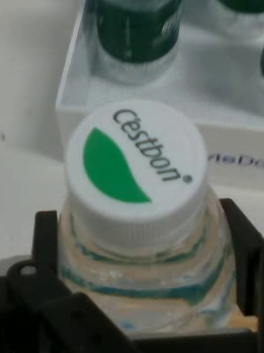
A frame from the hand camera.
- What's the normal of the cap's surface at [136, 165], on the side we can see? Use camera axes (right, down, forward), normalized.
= x=-0.02, y=-0.53, z=-0.85
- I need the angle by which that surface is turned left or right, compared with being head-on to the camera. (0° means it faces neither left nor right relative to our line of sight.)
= 1° left
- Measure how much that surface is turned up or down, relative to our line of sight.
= 33° up
